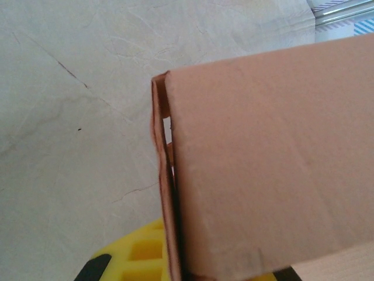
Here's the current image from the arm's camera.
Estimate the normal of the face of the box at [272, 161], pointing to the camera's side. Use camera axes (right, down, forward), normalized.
[0.05, -0.36, -0.93]
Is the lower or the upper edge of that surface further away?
The upper edge.
